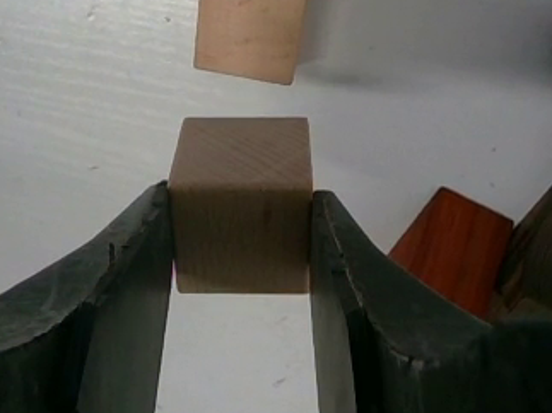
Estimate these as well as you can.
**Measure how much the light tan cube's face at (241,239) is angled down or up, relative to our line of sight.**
down by 35°

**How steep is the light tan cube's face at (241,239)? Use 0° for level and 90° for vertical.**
8°

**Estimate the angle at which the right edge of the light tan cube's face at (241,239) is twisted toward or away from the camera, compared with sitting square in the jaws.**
away from the camera by 1°

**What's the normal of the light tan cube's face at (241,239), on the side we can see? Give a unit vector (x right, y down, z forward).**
[0.02, 0.54, -0.84]

